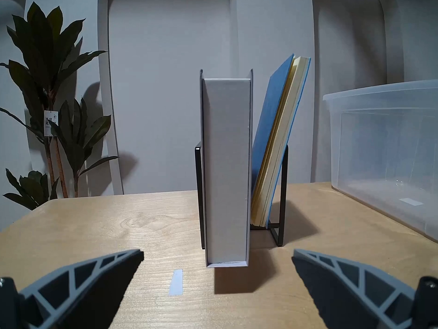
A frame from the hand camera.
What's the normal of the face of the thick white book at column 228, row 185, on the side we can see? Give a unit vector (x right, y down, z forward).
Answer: x=0.02, y=0.16, z=-0.99
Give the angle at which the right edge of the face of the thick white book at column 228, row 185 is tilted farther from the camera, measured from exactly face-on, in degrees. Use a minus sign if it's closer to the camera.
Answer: 4
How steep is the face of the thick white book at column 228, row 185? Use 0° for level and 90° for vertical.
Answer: 89°
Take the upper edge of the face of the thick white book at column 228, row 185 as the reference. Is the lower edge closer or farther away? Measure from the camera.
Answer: farther away
